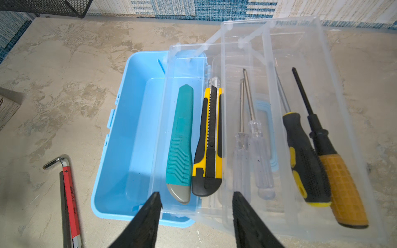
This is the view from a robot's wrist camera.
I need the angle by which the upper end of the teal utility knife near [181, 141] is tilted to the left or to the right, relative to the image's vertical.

5 degrees to the right

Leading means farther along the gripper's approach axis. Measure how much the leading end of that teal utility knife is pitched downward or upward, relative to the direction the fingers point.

40 degrees upward

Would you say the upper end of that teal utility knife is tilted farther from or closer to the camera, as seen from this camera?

farther from the camera

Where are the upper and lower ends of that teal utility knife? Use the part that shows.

[186, 84] and [175, 204]

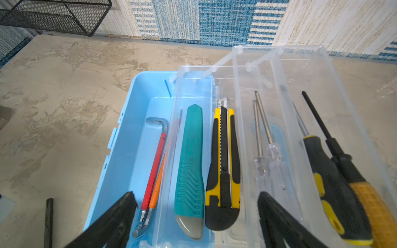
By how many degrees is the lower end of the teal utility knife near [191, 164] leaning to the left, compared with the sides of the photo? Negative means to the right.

3

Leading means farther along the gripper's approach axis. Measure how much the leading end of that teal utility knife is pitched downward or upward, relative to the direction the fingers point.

33 degrees upward

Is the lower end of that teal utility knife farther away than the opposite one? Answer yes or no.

no

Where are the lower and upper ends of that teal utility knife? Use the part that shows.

[186, 240] and [194, 104]

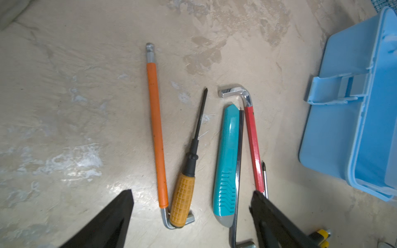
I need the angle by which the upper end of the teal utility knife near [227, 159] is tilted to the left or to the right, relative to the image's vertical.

4 degrees to the right

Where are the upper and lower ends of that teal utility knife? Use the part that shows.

[231, 104] and [222, 226]

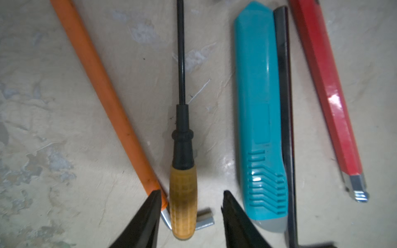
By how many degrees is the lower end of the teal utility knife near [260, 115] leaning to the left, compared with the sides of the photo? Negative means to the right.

-3

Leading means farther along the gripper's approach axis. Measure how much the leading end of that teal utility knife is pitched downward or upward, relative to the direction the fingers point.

74 degrees upward

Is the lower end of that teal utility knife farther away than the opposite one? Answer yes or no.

yes

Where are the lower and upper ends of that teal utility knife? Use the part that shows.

[266, 229] and [254, 0]

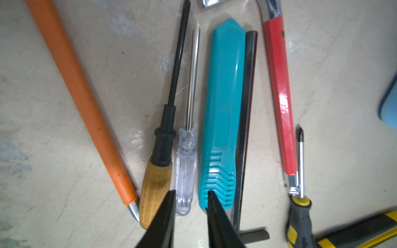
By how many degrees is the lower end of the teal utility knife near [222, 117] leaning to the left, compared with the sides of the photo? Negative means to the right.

5

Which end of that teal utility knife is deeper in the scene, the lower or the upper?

the lower end

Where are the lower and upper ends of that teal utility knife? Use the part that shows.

[214, 212] and [230, 18]

